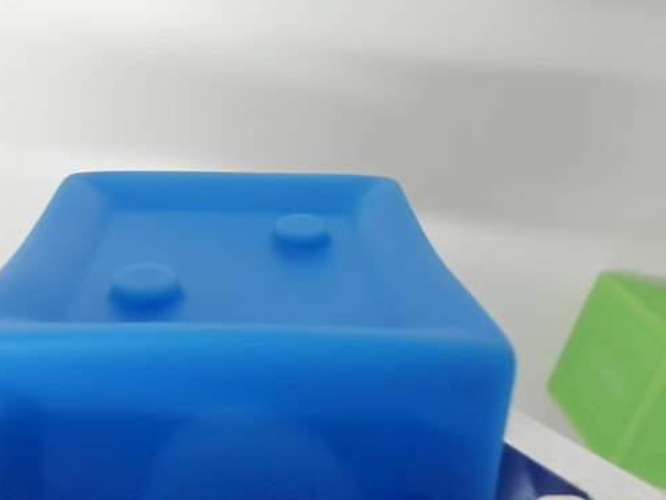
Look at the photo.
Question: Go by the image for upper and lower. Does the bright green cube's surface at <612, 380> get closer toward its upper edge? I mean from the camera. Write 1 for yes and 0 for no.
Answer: 0

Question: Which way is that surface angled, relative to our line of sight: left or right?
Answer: Left.

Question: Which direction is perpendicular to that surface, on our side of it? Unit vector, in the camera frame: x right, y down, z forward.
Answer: [-0.94, -0.24, -0.25]

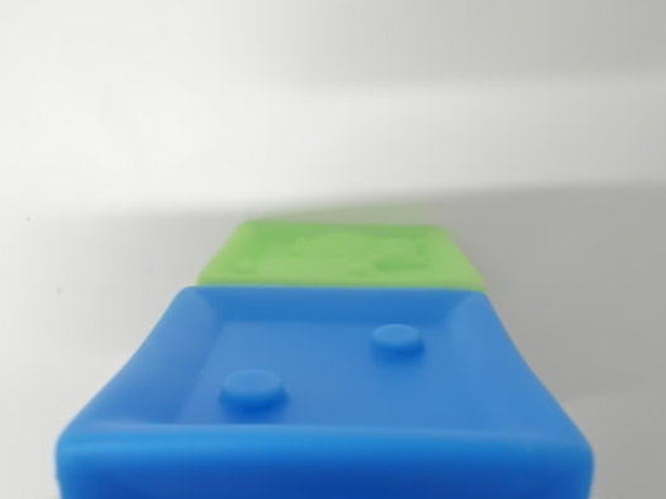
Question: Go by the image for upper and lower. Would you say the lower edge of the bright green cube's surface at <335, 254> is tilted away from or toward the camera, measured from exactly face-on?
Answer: Toward.

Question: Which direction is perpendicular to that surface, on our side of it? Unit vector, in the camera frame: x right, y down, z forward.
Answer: [0.01, -0.97, -0.25]

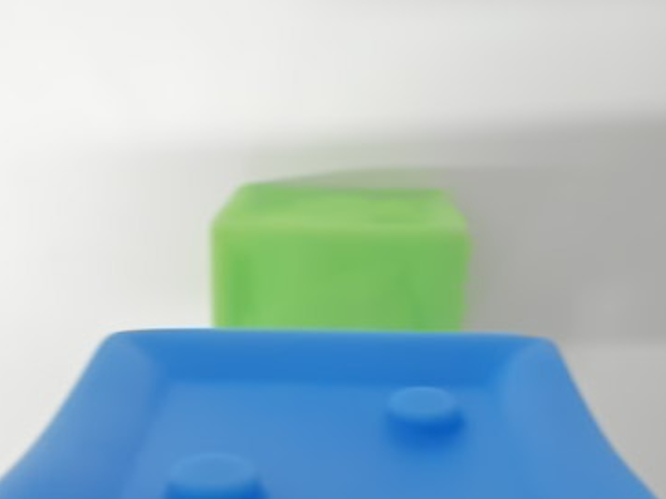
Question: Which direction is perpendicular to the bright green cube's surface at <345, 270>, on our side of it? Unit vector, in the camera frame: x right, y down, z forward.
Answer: [-0.04, 0.23, -0.97]

